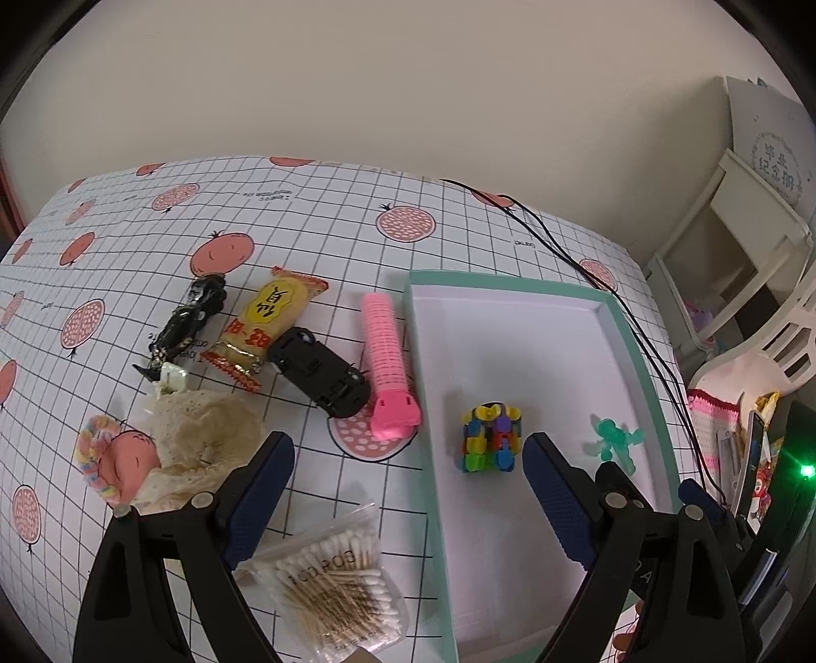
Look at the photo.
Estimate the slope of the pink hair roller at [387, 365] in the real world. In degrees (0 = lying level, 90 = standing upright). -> 2°
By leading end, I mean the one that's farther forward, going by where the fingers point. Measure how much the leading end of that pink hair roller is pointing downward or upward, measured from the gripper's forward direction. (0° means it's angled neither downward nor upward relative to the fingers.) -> 43° up
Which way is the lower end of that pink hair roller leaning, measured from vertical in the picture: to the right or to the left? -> Right
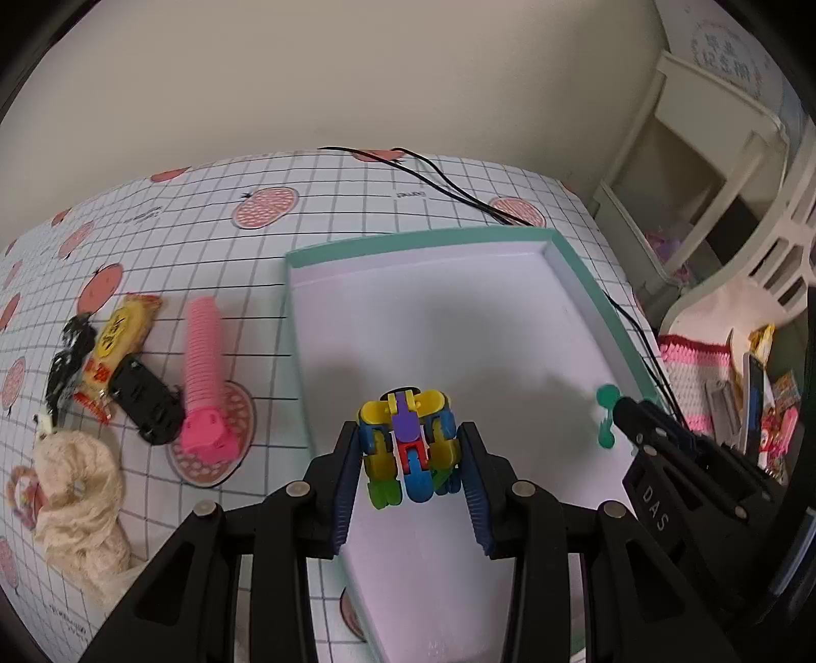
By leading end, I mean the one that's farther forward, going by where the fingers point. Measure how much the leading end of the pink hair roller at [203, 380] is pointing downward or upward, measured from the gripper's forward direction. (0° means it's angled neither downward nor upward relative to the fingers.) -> 47° up
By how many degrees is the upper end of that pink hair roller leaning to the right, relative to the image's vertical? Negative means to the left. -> -2
